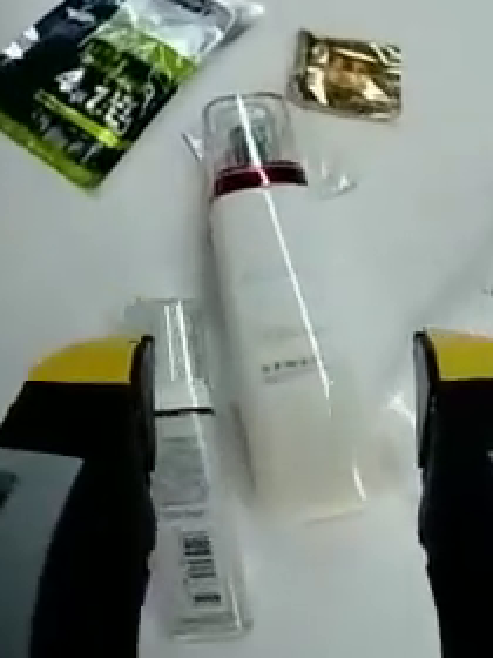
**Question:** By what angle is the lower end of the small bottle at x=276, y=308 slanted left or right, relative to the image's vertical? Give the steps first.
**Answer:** Ends: lower x=309, y=519; upper x=248, y=94
Result: 8 degrees right

